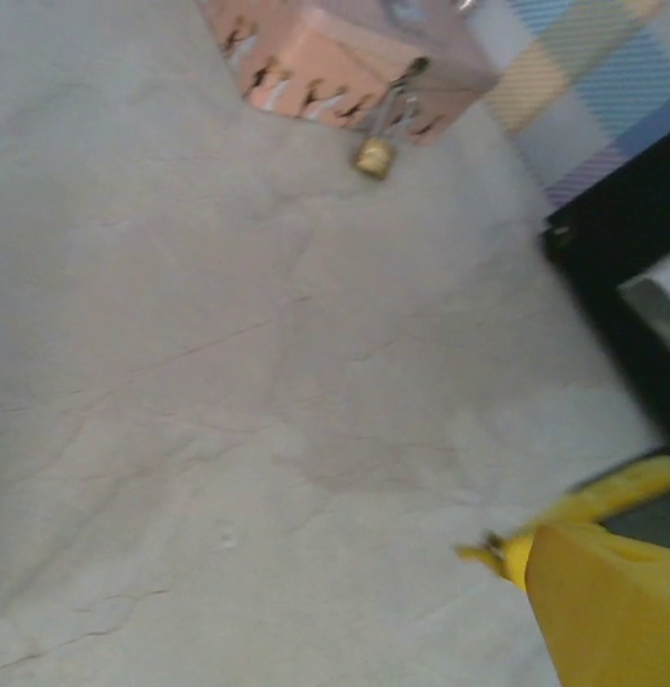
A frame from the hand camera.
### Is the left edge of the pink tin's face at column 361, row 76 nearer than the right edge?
yes

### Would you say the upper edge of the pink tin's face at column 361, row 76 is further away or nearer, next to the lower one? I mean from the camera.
nearer

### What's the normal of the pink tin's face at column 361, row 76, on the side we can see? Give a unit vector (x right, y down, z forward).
(0.38, 0.89, -0.24)

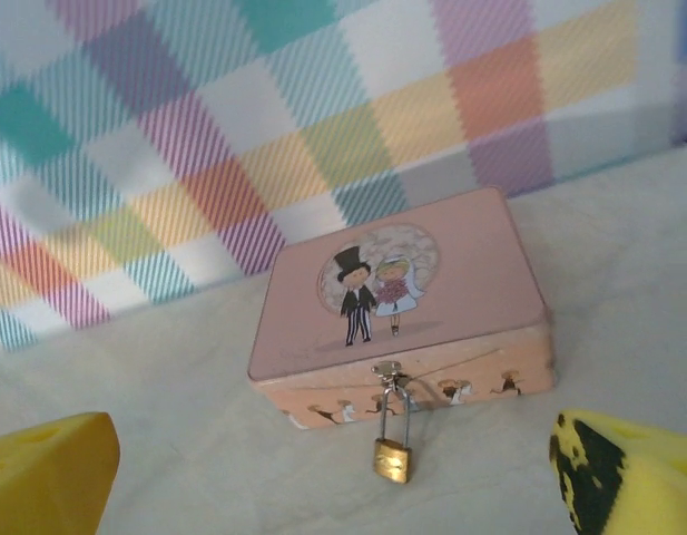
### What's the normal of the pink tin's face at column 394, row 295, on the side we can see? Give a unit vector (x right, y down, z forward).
(-0.38, -0.69, -0.61)

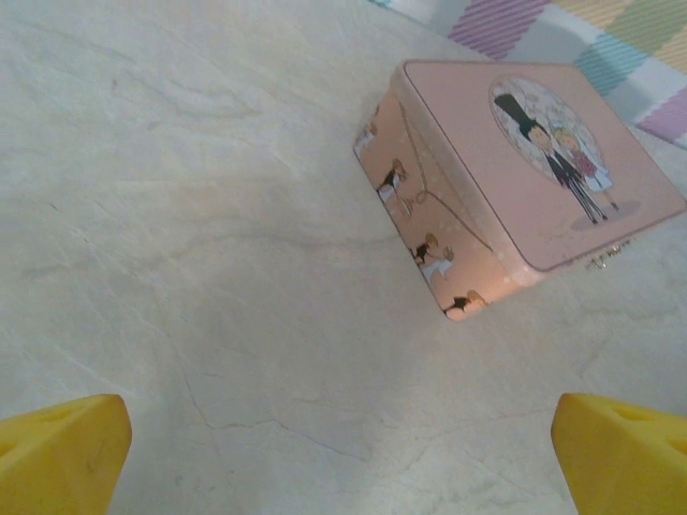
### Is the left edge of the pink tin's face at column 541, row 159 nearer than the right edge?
yes

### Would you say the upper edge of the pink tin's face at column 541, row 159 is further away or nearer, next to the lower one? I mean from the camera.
further away

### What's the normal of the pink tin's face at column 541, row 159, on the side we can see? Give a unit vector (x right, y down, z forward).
(0.39, -0.45, -0.80)

